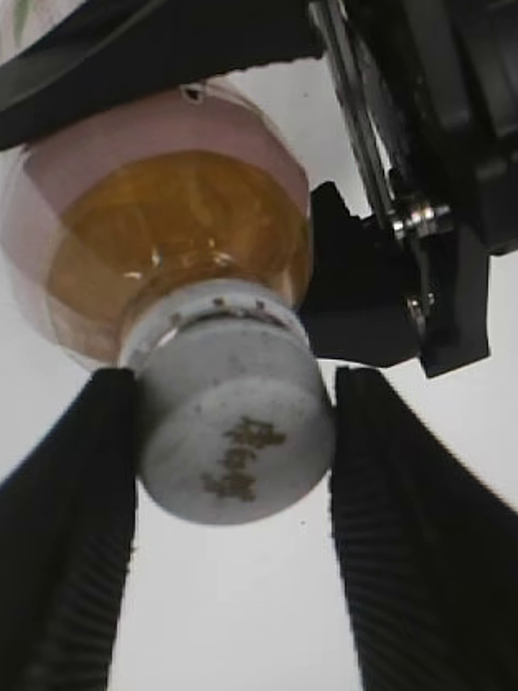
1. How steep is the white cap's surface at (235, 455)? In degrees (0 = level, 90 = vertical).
10 degrees.
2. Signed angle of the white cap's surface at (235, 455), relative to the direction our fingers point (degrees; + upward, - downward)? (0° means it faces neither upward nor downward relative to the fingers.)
2
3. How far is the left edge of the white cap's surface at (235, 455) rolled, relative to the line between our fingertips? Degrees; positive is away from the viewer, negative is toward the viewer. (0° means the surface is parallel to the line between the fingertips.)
-7
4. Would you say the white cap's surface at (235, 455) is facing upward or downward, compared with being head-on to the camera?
Down.
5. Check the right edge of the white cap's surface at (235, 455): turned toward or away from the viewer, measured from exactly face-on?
Away.
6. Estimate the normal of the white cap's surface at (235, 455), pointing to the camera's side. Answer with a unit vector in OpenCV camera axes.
x=0.17, y=0.47, z=-0.87
